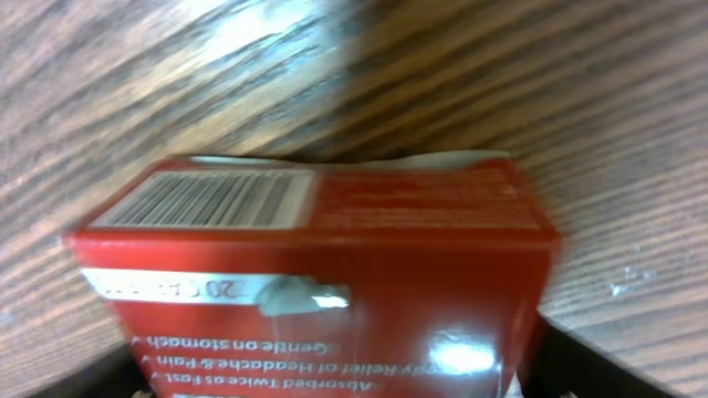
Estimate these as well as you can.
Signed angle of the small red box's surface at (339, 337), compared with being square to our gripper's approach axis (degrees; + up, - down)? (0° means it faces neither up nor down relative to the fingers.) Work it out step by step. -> Normal (right, down, forward): x=-0.05, y=0.50, z=-0.87
Fingers: x=0.00, y=-0.42, z=0.91
Result: -5
